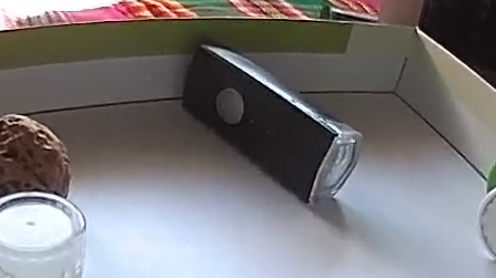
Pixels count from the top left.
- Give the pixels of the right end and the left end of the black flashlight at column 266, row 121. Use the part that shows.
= column 343, row 186 and column 186, row 60
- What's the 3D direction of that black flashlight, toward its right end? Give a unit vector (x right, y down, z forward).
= (0.66, 0.57, -0.49)
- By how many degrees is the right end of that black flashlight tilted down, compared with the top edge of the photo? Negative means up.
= 39
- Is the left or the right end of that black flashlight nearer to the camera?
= right
